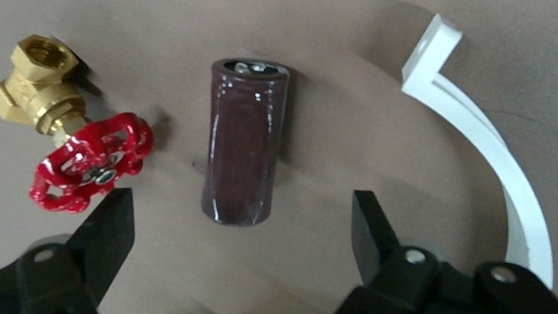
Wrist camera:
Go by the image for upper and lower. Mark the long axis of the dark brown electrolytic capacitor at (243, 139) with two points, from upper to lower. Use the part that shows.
(249, 59) and (236, 225)

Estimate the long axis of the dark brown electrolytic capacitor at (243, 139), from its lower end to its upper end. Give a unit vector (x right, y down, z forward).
(0.09, -0.91, -0.41)

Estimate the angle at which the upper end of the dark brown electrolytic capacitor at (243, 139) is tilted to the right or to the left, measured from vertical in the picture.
4° right

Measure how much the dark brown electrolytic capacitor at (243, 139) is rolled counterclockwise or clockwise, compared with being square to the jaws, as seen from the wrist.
6° CW

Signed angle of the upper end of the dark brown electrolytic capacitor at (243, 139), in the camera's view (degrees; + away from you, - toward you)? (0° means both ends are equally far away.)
-23

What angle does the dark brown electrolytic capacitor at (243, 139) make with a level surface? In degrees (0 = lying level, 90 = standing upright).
2°

